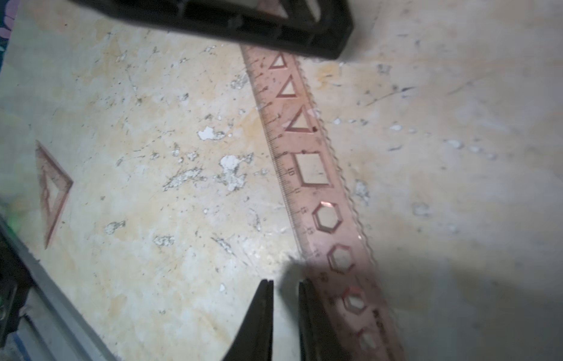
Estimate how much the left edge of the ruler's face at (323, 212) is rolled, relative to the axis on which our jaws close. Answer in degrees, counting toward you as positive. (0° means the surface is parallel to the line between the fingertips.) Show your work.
Normal (right, down, forward): (-0.39, -0.09, -0.92)
Line between the fingertips: (1.00, 0.01, -0.01)
Result: -23
